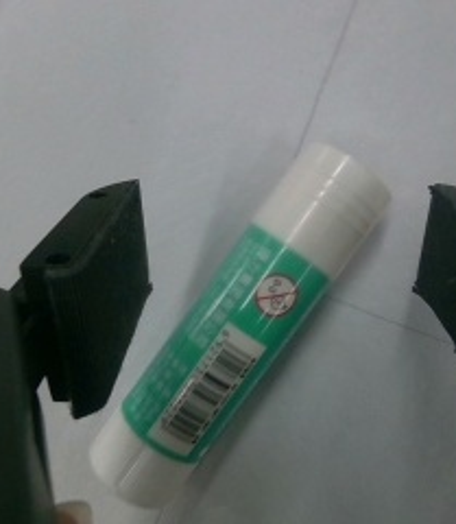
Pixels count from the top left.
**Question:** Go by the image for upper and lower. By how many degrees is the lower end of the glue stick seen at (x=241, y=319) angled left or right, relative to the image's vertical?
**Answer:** Left by 36°

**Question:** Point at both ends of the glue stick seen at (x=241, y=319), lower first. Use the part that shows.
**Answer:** (x=116, y=494) and (x=355, y=160)

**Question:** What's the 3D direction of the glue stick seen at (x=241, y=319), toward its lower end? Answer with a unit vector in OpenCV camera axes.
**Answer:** (-0.58, 0.81, 0.06)

